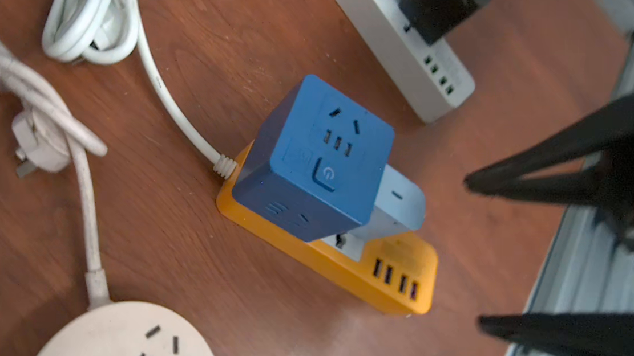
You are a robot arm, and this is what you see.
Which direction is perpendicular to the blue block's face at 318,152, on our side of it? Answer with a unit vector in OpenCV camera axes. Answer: x=0.47, y=-0.28, z=-0.84
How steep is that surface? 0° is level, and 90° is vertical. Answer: 4 deg
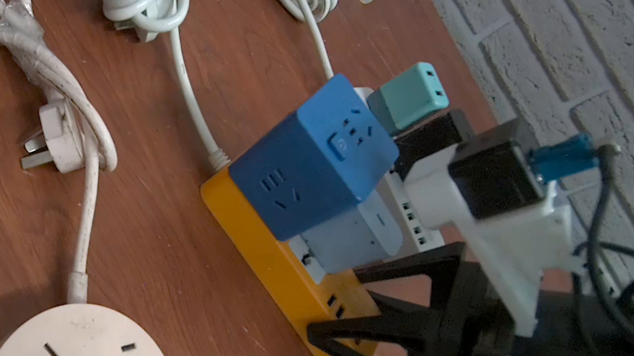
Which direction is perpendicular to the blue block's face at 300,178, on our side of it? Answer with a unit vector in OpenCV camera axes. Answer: x=-0.30, y=0.39, z=-0.87
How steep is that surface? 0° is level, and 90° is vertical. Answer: 86 deg
